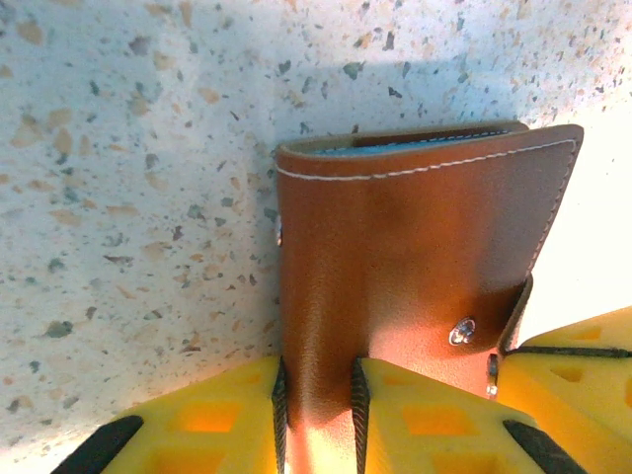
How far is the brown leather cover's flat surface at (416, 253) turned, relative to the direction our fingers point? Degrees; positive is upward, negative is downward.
-3
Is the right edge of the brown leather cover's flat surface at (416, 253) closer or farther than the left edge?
farther
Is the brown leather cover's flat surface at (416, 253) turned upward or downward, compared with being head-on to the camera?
downward
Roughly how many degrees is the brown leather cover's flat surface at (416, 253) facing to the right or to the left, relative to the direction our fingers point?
to the right by 29°
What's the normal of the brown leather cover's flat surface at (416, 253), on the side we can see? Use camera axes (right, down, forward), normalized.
x=0.47, y=0.44, z=-0.77
